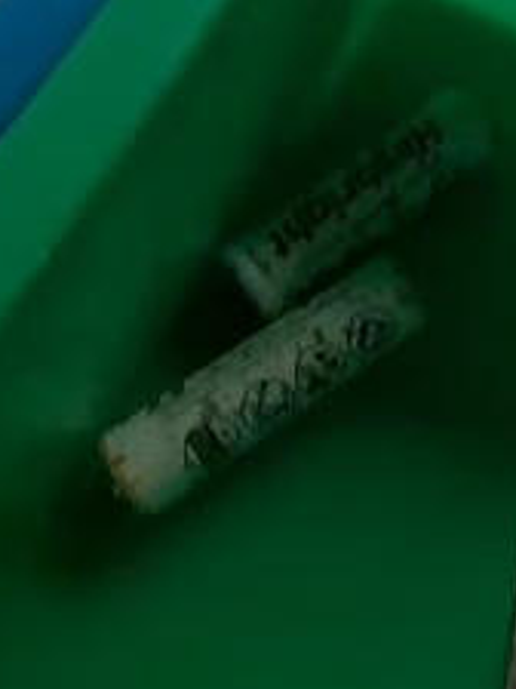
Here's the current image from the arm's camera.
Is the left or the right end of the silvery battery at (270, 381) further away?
Right

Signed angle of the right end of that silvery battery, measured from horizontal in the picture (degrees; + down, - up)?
-34

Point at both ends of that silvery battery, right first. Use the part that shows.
(410, 286) and (115, 486)

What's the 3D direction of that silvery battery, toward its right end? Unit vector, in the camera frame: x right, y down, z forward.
(0.82, -0.53, 0.18)

